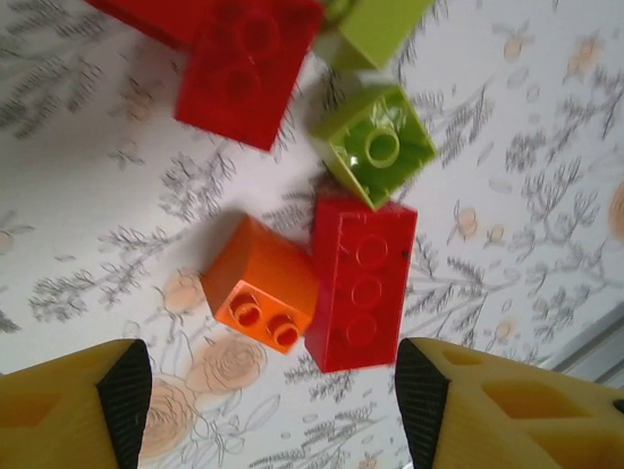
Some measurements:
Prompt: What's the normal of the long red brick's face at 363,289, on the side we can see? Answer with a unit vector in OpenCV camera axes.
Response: x=0.35, y=0.32, z=-0.88

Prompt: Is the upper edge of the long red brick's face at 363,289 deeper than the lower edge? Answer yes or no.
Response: no

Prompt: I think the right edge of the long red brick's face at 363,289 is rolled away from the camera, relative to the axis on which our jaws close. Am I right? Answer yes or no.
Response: yes

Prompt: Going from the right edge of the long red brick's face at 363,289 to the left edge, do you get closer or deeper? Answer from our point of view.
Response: closer

